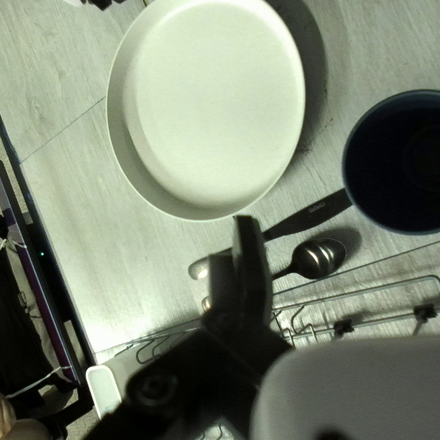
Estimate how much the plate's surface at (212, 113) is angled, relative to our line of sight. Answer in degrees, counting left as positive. 31
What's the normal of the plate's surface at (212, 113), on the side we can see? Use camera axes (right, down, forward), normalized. (-0.49, 0.13, -0.86)
